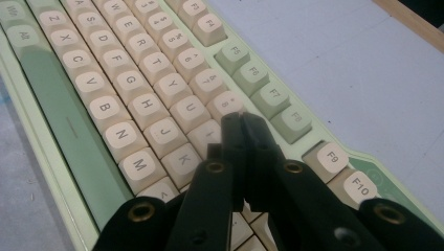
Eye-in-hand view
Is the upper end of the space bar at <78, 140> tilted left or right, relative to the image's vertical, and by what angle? left by 26°
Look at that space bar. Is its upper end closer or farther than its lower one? farther
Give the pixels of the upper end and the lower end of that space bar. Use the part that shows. <34, 50> and <118, 219>
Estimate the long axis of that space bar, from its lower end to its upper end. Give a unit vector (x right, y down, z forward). x=-0.58, y=-0.76, z=0.31
